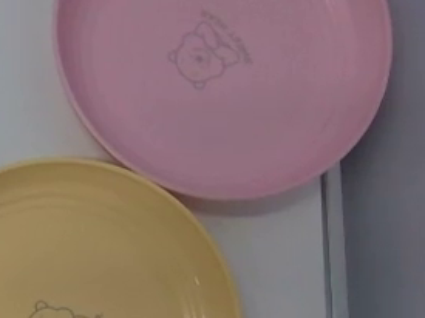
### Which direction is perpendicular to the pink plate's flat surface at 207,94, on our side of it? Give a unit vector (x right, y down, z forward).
(0.38, -0.39, -0.84)

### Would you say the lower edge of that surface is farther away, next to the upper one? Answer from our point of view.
no

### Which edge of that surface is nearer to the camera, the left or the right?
left

